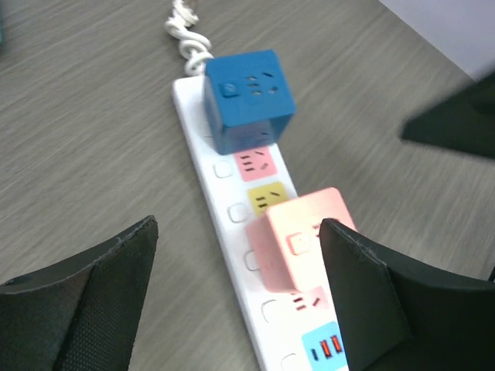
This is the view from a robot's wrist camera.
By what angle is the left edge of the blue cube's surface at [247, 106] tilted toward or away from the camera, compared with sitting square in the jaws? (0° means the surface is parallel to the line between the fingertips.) 9° toward
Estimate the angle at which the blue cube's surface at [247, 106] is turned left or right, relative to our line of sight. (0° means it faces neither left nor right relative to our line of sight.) 11° right
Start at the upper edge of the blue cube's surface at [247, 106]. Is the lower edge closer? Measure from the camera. yes
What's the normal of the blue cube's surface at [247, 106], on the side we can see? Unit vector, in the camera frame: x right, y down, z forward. [0.16, -0.25, -0.95]
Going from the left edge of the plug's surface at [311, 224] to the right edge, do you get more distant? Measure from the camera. yes
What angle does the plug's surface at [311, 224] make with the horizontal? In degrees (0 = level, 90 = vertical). 1°
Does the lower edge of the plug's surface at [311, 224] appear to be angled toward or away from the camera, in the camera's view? toward
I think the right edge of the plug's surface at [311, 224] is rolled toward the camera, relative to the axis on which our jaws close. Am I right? no
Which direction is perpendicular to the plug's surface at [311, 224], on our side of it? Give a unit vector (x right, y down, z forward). [0.22, -0.35, -0.91]
